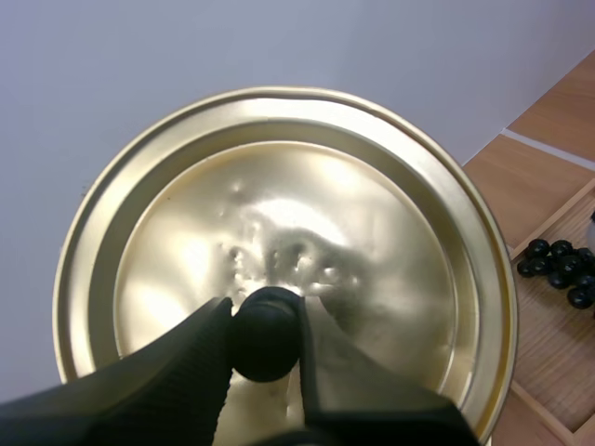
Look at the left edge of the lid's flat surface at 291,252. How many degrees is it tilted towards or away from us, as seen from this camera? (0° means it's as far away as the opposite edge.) 8° away
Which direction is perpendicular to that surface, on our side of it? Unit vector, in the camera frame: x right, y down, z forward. [-0.12, -0.02, -0.99]
